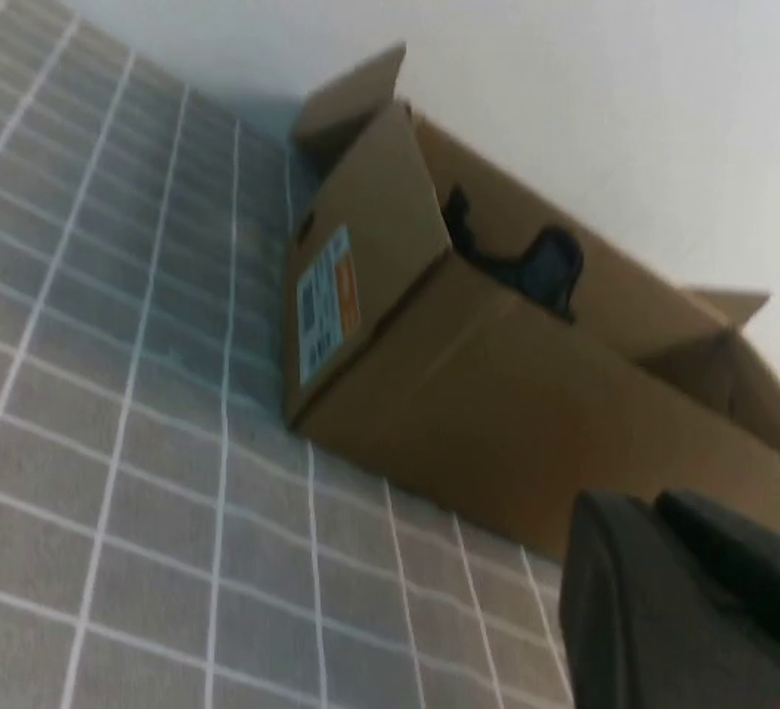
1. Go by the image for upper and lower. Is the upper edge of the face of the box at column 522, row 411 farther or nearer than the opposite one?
Nearer
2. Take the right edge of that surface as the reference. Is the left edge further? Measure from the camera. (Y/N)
N
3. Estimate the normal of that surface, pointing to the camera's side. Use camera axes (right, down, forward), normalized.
(0.08, 0.61, -0.79)
